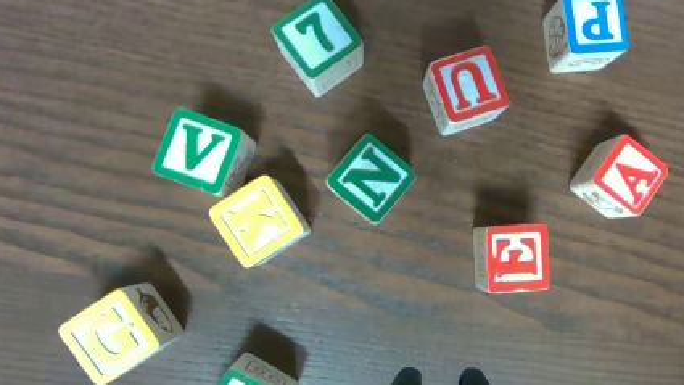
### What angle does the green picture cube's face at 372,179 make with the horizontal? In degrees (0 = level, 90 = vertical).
1°

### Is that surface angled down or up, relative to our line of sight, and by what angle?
7° up

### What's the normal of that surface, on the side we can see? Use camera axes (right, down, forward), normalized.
[-0.04, -0.09, -0.99]

